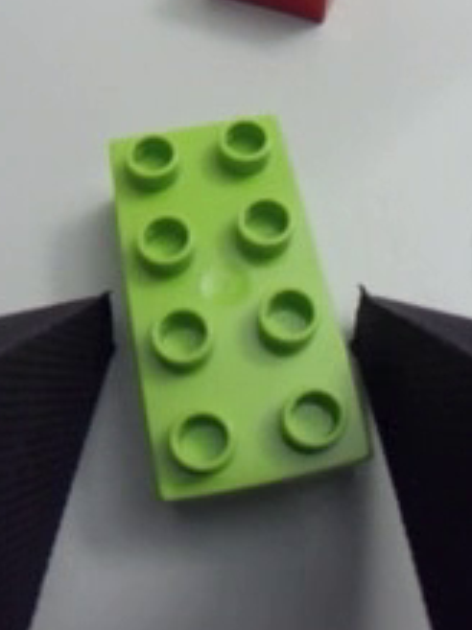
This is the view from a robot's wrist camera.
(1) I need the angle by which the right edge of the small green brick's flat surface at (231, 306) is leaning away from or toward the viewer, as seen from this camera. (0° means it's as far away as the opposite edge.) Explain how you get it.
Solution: Normal (right, down, forward): [0.04, -0.35, -0.94]
Result: Away from the viewer by 2°.
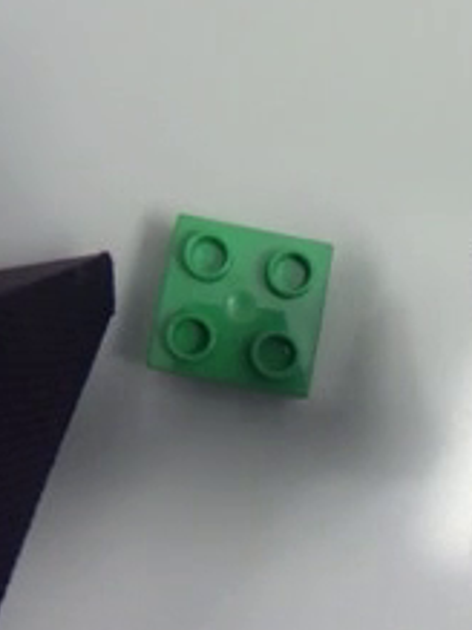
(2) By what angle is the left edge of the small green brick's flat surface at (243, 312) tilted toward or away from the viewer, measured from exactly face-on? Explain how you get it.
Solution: Normal (right, down, forward): [-0.03, -0.02, -1.00]
Result: Away from the viewer by 1°.
